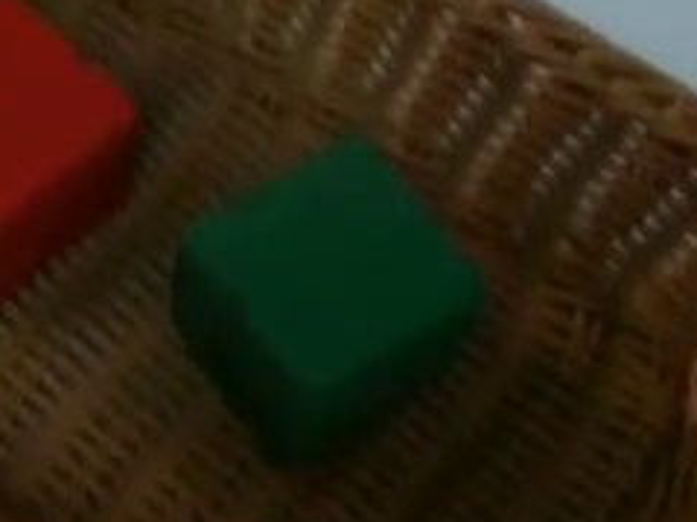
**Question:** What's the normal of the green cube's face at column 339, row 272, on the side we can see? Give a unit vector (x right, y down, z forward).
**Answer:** [0.16, -0.43, -0.89]

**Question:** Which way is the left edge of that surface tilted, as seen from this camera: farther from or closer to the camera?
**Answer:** Closer to the camera

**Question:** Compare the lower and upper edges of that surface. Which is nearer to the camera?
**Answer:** The lower edge

